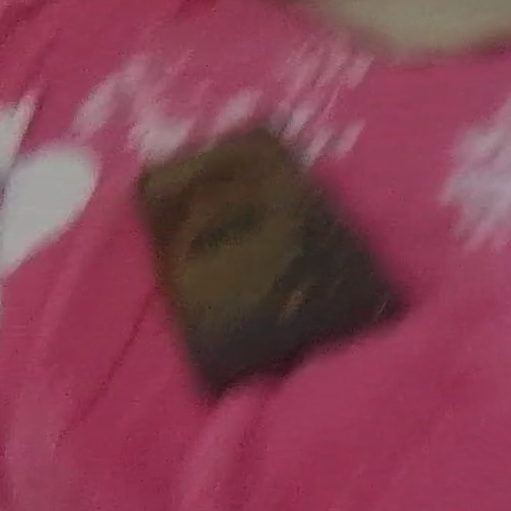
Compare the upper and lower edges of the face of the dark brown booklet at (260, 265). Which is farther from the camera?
upper
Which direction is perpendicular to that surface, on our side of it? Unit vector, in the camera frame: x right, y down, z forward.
[-0.21, -0.81, -0.56]
